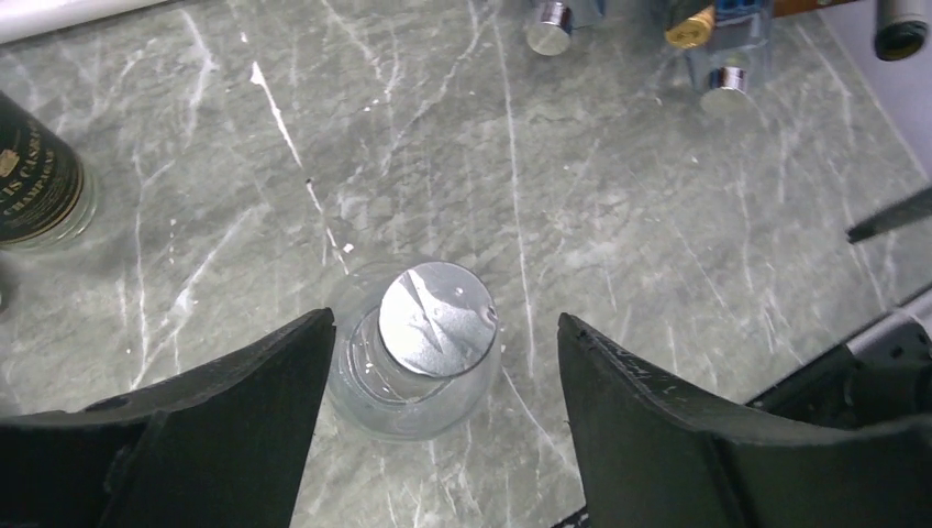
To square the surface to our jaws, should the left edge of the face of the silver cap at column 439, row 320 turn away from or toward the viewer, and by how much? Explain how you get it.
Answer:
Normal (right, down, forward): x=0.16, y=-0.23, z=-0.96
Line between the fingertips: x=1.00, y=0.01, z=0.00
Result: Turn it 9° away from the viewer
